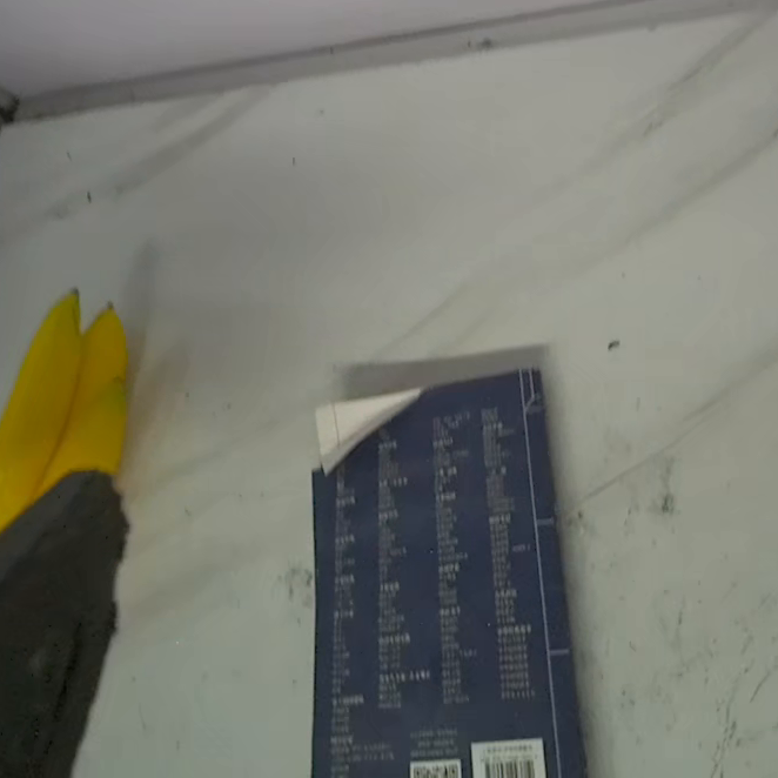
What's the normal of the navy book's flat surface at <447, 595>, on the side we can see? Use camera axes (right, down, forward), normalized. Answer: x=-0.42, y=-0.22, z=-0.88
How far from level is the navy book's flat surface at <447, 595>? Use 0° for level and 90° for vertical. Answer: 4 deg
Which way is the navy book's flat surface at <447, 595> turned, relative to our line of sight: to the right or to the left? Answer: left
